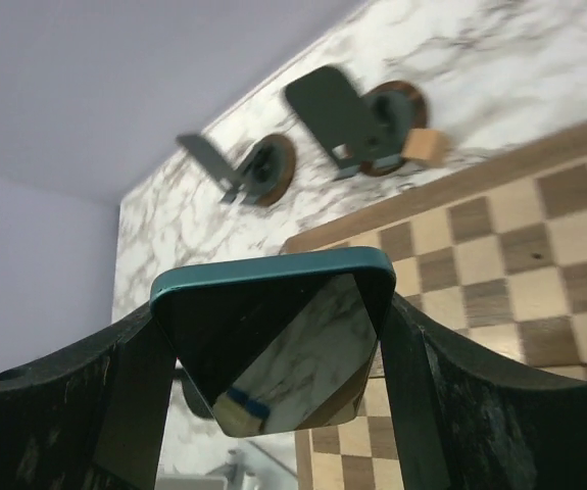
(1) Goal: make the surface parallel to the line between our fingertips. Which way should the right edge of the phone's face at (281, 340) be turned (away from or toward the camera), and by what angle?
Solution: turn it toward the camera by 7 degrees
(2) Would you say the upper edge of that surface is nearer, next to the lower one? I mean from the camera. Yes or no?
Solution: yes
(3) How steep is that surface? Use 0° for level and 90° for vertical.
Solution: 74 degrees
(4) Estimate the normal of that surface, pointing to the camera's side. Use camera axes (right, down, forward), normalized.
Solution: [0.12, 0.69, -0.71]
